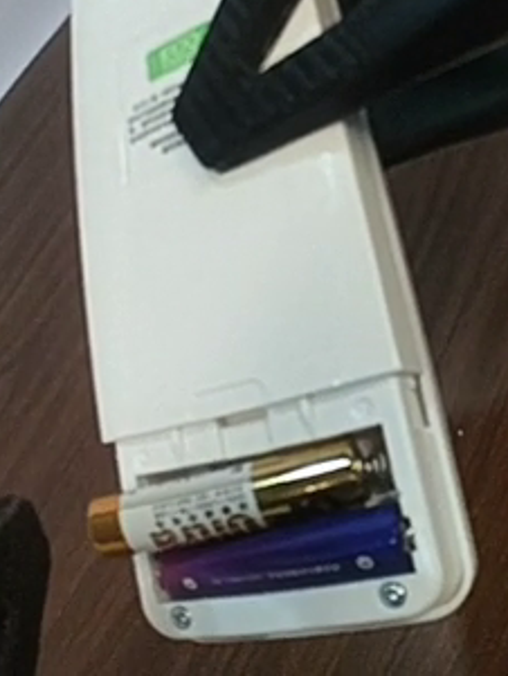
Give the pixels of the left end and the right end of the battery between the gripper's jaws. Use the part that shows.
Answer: (88,532) and (386,458)
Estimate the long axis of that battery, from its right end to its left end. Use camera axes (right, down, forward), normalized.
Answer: (-0.88, 0.31, 0.36)
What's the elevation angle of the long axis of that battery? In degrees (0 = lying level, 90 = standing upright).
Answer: 1 degree
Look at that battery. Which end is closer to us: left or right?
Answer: The right end
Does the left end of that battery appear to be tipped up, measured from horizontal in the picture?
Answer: No
